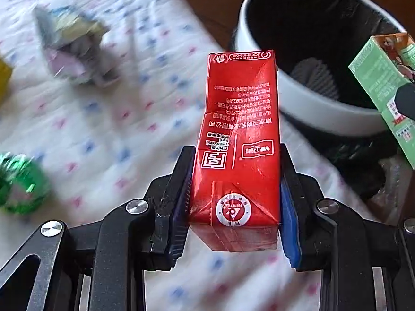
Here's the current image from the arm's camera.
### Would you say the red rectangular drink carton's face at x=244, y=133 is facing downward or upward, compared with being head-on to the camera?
Up.

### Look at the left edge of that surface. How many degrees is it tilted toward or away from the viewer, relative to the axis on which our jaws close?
11° away.

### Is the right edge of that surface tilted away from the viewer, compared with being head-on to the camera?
No.

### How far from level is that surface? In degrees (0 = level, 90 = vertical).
15°.

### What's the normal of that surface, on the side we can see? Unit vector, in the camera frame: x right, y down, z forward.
(-0.23, -0.47, -0.85)

